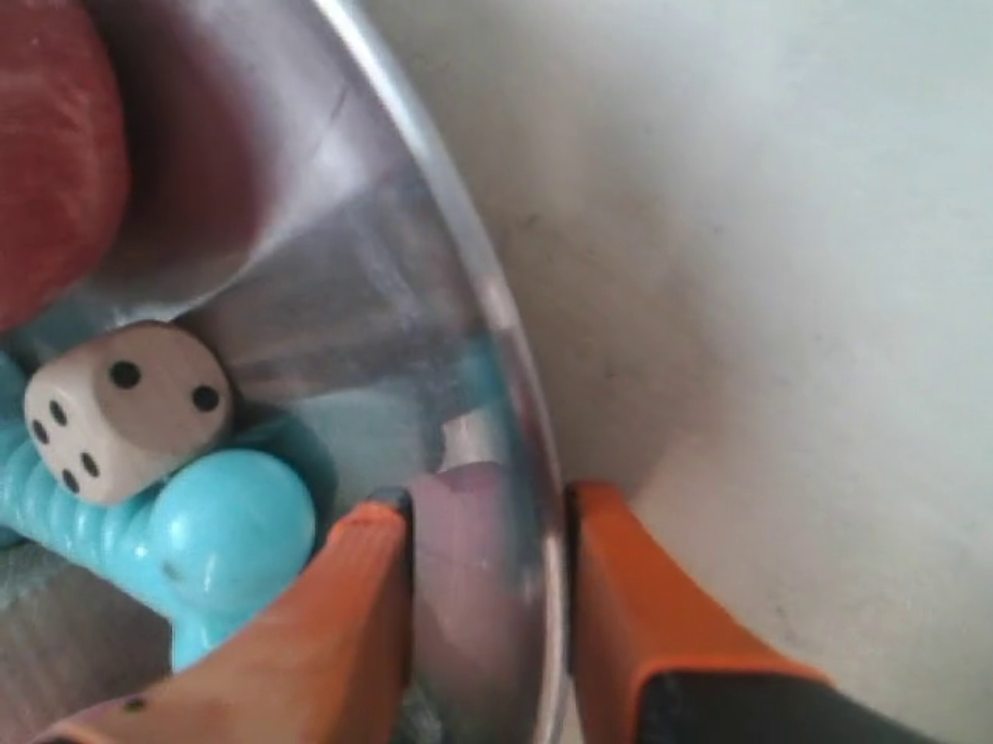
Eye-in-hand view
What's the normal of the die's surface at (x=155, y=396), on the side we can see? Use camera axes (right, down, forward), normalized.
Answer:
x=0.69, y=-0.20, z=-0.69
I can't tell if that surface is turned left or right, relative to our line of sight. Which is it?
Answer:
Right.
